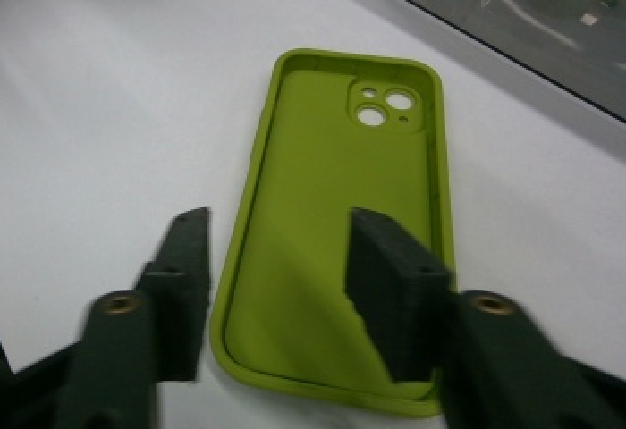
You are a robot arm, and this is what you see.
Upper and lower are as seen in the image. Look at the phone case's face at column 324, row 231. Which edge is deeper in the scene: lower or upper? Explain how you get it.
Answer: Normal (right, down, forward): (0.11, -0.51, -0.85)
Result: Upper
